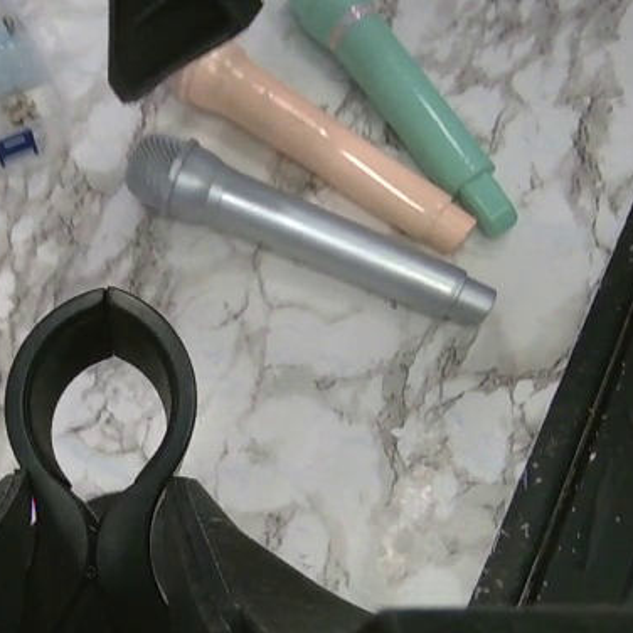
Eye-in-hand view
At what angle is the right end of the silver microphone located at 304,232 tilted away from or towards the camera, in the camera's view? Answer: Away from the camera by 2 deg.
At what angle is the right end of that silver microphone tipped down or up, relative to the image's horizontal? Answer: Down by 23 deg.
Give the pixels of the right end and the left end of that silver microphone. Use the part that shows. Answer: 489,311 and 130,158
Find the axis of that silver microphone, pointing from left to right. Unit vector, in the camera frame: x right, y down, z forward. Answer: (0.90, 0.42, 0.10)
